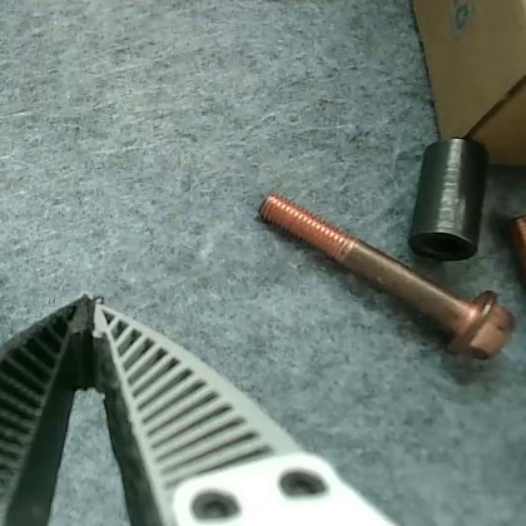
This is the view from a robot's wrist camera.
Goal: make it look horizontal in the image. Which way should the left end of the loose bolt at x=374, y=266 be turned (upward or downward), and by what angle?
Turn it down by 30 degrees
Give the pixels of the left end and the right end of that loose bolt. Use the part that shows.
x=262, y=200 and x=506, y=343
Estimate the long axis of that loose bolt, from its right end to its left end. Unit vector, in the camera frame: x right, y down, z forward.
[-0.83, -0.54, 0.13]
